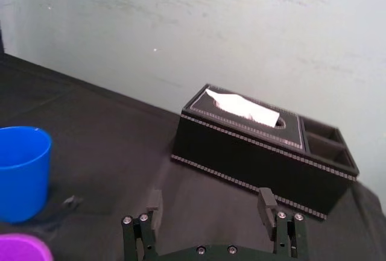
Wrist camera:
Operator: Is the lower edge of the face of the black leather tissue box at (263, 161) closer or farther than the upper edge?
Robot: farther
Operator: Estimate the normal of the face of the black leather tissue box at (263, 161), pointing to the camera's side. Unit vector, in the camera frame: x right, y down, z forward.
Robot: (-0.33, 0.46, -0.83)
